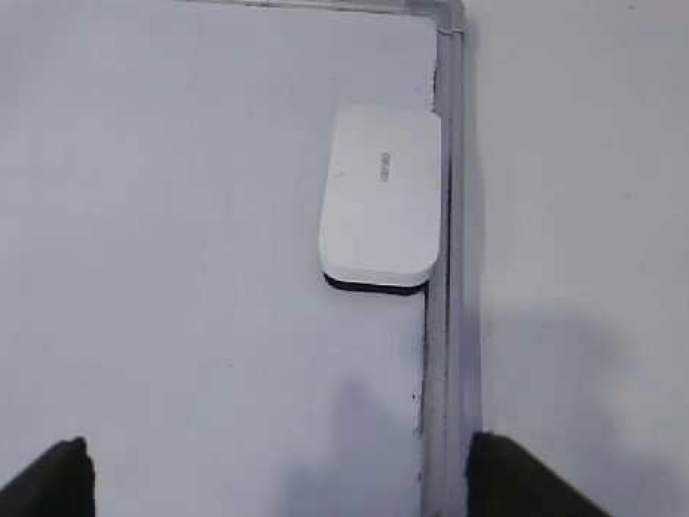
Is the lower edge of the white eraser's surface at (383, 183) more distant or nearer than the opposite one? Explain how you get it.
Normal (right, down, forward): [0.08, -0.70, -0.71]
Result: nearer
